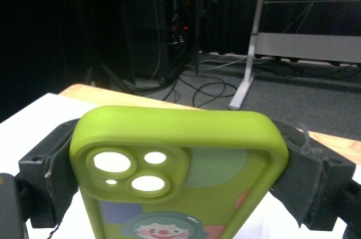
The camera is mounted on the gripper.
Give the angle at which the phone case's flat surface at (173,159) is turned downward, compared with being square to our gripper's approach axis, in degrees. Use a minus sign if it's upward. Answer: 20
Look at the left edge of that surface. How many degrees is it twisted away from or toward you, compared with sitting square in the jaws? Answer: 0 degrees.
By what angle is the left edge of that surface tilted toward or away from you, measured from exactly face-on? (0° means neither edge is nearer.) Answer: 8 degrees toward.
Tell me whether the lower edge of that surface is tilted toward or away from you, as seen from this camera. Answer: Away.
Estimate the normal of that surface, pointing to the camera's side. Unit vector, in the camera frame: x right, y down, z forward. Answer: x=0.12, y=0.61, z=-0.78
